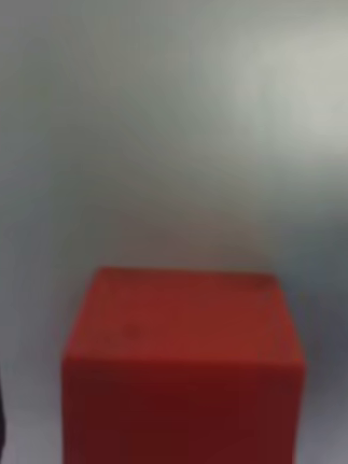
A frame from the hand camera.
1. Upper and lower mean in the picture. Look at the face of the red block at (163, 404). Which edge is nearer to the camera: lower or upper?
upper
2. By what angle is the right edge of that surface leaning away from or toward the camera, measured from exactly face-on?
1 deg away
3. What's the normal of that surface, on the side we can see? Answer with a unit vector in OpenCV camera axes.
(0.02, 0.33, -0.95)
